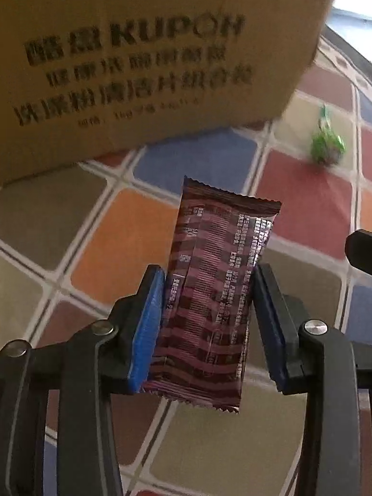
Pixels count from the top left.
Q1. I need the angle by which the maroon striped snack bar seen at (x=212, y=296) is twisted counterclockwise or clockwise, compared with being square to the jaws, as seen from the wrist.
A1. clockwise by 15°

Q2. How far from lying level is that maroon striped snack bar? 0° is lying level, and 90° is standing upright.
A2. 10°

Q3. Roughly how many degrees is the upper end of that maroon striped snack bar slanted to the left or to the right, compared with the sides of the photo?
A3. to the right by 12°

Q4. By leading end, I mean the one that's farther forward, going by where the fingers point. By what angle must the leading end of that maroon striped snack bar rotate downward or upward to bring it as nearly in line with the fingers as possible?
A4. turn it downward by 52°

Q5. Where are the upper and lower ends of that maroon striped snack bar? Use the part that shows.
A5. (x=234, y=186) and (x=187, y=404)

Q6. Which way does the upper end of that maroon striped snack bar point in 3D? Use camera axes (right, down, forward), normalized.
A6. (0.23, -0.95, 0.20)

